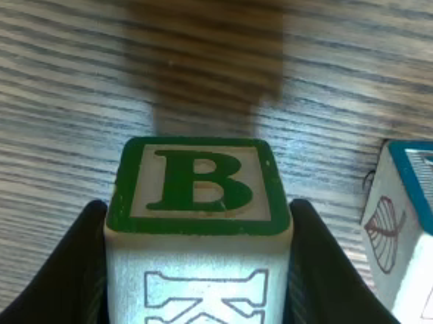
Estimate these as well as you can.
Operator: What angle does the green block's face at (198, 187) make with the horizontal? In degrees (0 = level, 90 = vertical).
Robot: 86 deg
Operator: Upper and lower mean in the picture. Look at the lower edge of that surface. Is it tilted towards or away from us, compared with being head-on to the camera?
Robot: towards
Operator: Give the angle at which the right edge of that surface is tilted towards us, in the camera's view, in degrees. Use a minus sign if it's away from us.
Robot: -2
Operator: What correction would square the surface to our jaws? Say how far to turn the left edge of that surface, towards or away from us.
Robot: 0 deg
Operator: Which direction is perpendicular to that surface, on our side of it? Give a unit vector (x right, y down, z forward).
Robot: x=0.03, y=-0.81, z=-0.58
